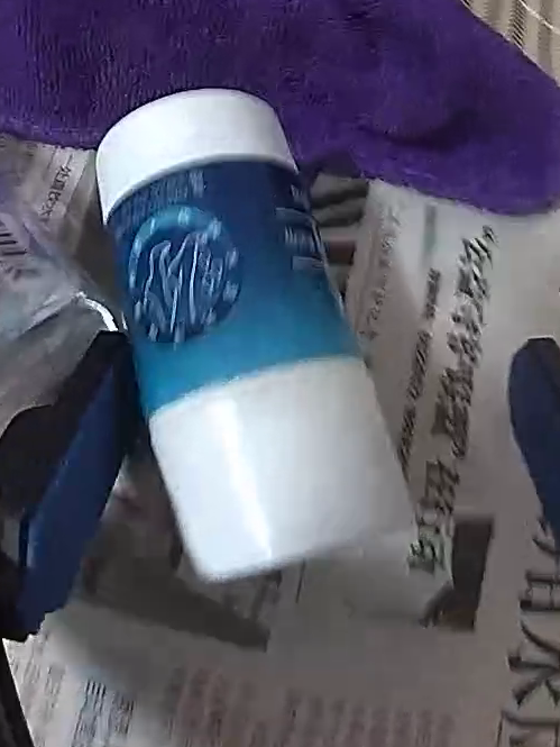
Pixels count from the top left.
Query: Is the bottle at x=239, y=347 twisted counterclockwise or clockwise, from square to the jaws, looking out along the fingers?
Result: CCW.
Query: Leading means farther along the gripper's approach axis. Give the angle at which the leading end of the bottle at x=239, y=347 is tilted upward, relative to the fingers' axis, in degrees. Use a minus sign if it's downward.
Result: 48
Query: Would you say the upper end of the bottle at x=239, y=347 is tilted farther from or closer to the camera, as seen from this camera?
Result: Farther.
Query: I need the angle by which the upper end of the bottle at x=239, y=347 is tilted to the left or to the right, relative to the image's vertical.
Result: Left by 14°.
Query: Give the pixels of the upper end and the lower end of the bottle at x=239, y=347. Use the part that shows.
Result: x=181, y=91 and x=309, y=598
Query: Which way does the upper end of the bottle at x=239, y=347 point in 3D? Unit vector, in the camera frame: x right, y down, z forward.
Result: [-0.25, -0.95, 0.19]
